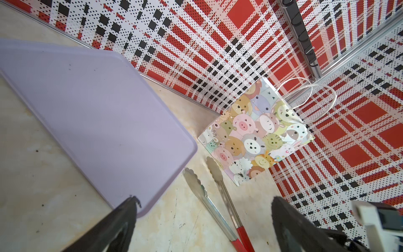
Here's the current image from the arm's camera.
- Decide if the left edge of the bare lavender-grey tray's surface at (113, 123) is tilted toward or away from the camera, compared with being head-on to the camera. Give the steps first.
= Normal (right, down, forward): (0.64, -0.59, -0.50)
Result: toward
